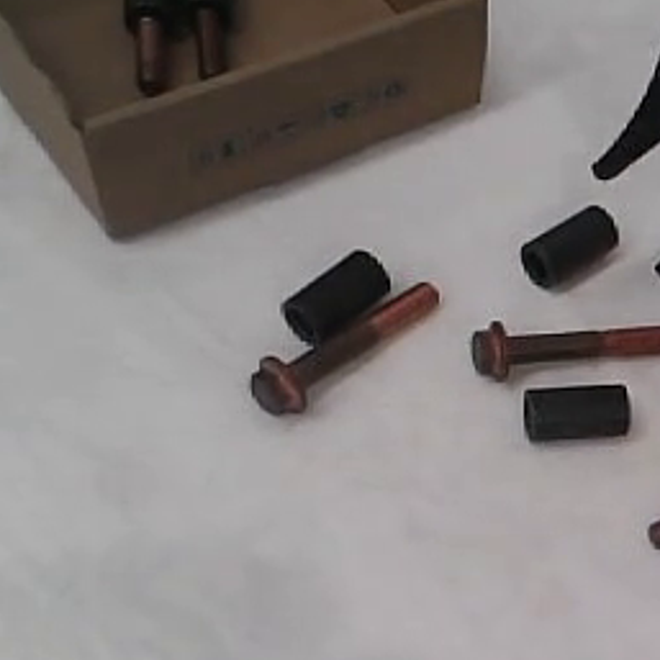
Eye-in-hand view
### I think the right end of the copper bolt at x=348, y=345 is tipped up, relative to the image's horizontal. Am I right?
yes

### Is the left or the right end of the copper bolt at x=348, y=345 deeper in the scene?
right

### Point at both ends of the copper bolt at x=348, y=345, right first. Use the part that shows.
x=436, y=290 and x=257, y=402

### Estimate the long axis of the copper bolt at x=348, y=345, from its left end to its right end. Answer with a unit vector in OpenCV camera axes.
x=0.74, y=-0.48, z=0.46

